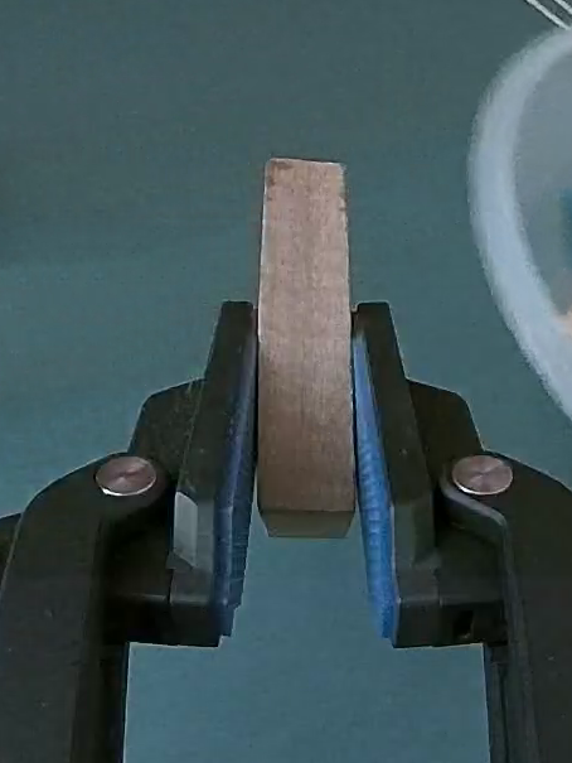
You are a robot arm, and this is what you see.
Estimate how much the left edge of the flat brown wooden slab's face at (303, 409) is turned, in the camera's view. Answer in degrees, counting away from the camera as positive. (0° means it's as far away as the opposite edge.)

1

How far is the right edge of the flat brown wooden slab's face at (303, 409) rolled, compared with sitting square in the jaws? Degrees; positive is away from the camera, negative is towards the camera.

-2

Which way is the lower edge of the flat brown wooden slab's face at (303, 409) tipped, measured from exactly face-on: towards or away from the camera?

Towards

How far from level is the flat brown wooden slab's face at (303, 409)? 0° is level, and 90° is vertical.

14°

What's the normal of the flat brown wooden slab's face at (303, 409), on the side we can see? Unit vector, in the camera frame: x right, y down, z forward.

[-0.04, -0.26, -0.96]

